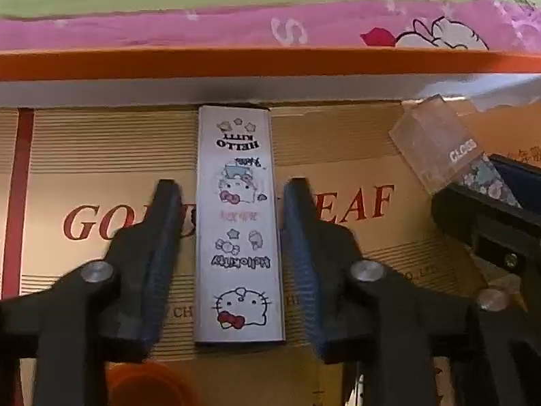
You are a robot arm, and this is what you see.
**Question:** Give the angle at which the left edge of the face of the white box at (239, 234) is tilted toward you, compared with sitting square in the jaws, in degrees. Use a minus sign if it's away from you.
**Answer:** 6

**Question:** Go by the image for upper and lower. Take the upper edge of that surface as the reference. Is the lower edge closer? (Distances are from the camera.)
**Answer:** yep

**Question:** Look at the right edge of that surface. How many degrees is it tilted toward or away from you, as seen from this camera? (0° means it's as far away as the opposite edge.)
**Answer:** away by 7 deg

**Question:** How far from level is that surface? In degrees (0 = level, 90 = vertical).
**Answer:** 3 deg

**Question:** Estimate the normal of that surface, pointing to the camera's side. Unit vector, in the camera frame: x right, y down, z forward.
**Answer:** x=0.18, y=-0.36, z=-0.92

